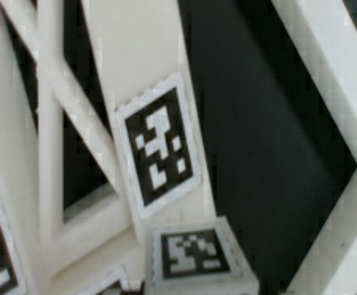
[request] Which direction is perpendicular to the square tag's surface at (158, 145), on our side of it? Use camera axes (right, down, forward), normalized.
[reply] (0.06, 0.11, -0.99)
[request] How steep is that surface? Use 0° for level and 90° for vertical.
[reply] 3 degrees
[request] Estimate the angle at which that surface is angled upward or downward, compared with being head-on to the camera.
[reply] 6 degrees down
